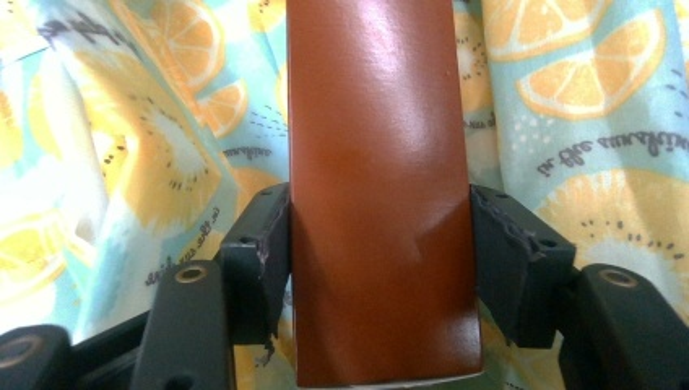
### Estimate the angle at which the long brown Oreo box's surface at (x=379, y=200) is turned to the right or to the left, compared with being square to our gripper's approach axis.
2 deg right

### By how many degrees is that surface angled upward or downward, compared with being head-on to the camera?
8 deg up

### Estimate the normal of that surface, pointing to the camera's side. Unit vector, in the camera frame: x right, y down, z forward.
x=0.05, y=-0.16, z=-0.99

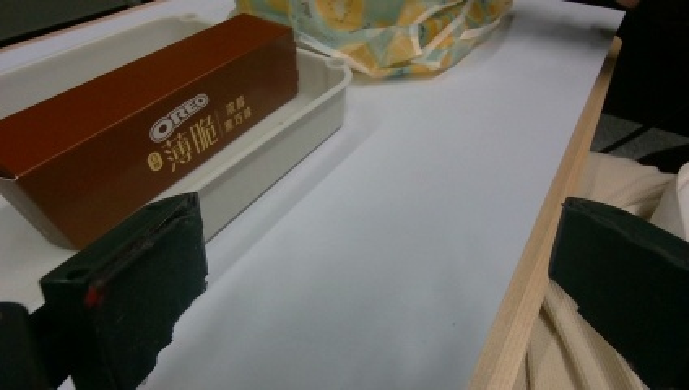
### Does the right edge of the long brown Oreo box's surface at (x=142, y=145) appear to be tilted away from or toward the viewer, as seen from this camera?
Away

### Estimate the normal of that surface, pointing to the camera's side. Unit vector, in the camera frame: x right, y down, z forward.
x=0.83, y=0.39, z=-0.39

